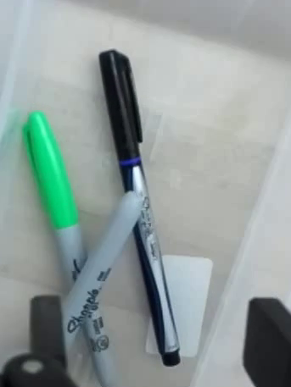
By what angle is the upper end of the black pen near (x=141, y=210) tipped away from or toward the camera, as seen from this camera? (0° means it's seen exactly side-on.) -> 14° toward the camera
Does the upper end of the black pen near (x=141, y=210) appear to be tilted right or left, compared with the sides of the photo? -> left
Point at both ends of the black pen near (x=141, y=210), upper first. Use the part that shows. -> (x=110, y=50) and (x=172, y=366)
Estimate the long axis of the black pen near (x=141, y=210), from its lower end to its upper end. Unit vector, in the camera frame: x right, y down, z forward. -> x=-0.19, y=-0.96, z=-0.20
